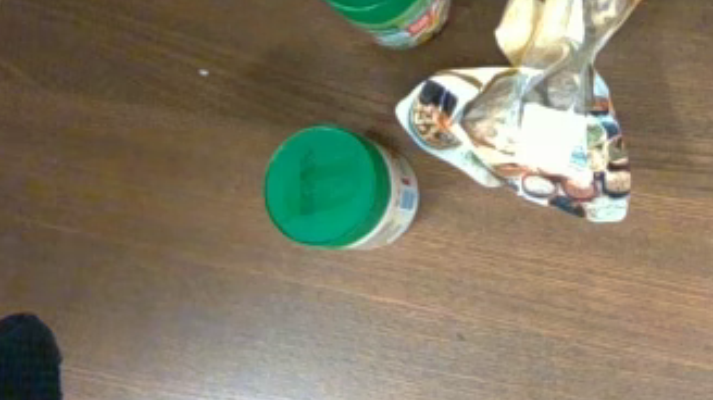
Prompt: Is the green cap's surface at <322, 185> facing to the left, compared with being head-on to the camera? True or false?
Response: true

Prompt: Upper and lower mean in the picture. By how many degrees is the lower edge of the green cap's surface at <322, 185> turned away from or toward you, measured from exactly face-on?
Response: toward by 5 degrees

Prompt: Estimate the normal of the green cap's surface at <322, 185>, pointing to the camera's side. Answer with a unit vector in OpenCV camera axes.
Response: [-0.35, -0.05, -0.93]

